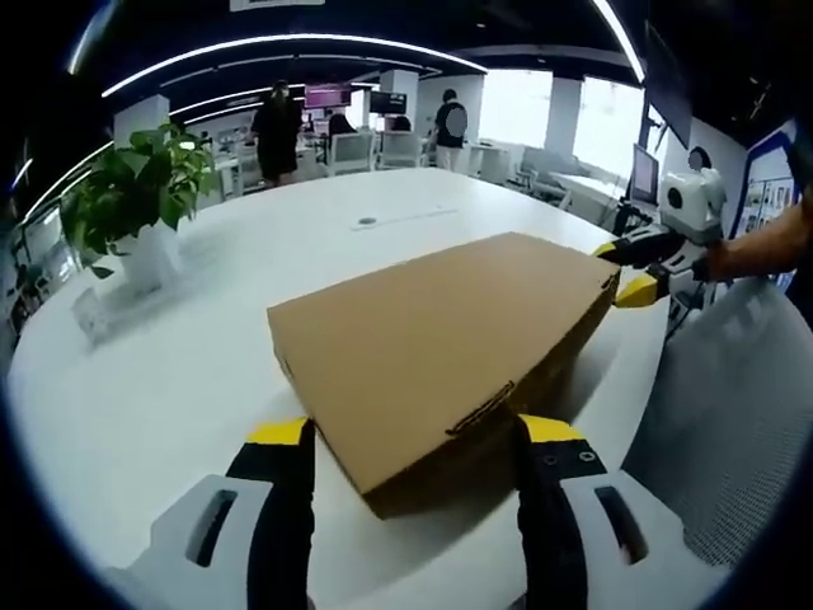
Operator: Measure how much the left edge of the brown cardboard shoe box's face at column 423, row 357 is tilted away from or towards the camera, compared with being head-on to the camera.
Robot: 2° away from the camera
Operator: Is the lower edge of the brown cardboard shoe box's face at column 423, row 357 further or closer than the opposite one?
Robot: closer
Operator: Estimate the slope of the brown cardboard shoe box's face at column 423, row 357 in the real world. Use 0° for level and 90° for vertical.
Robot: 7°
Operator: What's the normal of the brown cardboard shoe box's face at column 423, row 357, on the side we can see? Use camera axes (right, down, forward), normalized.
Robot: x=-0.07, y=-0.83, z=-0.56
